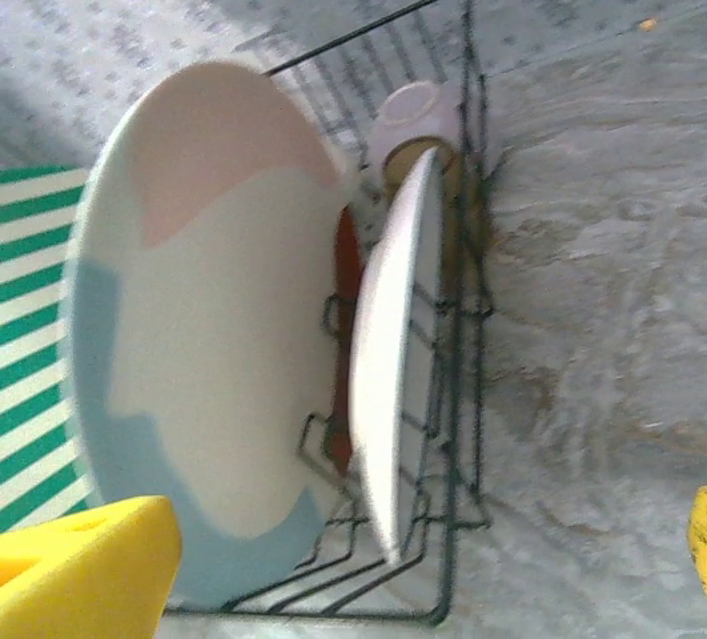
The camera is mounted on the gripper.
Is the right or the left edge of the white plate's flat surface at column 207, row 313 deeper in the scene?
Right.
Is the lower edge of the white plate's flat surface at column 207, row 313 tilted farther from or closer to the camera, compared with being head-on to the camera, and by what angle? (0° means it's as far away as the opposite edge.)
Closer by 3 degrees.
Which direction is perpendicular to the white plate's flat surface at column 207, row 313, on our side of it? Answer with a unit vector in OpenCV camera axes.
x=0.93, y=-0.02, z=-0.37
